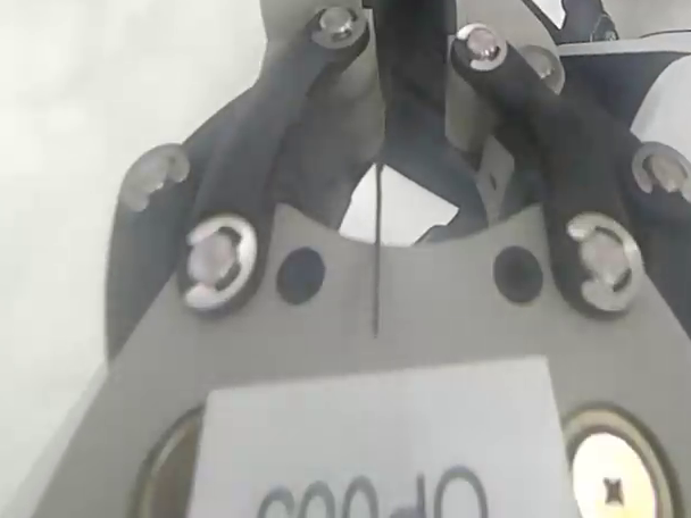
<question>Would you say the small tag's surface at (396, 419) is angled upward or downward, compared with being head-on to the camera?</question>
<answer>upward</answer>
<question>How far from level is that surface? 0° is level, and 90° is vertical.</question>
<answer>68°</answer>
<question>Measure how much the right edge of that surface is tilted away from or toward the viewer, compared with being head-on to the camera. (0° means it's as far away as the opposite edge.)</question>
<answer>toward the viewer by 2°</answer>
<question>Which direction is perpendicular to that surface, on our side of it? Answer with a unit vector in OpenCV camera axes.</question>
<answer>(-0.09, -0.45, -0.89)</answer>
